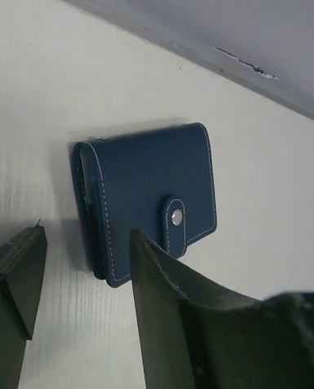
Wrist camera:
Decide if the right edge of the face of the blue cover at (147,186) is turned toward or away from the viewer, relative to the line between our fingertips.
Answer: Away.
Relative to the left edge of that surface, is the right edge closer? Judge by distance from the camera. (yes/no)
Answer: No.
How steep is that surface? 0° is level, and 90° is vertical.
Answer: 1°.
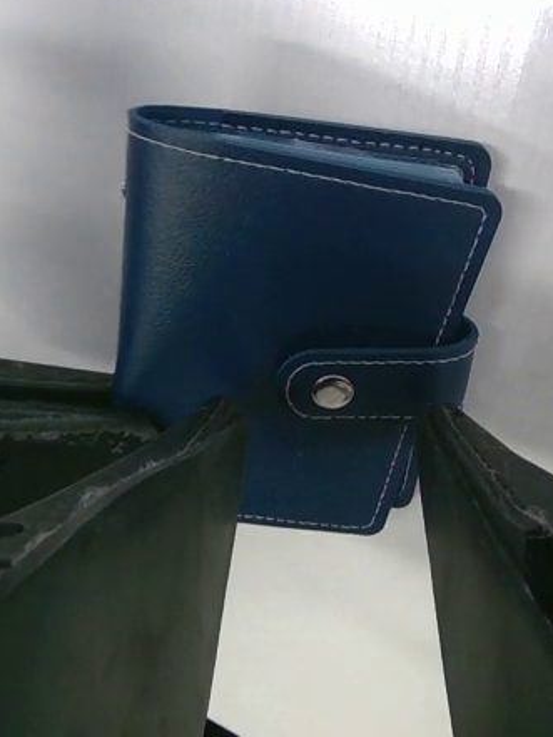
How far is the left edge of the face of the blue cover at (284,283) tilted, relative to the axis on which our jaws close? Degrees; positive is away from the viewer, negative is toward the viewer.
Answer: 3
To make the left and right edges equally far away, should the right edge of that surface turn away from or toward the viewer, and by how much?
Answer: Turn it 6° away from the viewer.
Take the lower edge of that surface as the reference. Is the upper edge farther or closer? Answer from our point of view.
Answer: Closer.
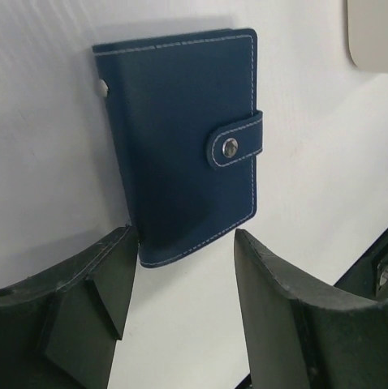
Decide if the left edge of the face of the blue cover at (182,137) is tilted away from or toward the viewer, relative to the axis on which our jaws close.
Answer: Toward.
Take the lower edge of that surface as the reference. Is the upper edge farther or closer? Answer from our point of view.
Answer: Closer.
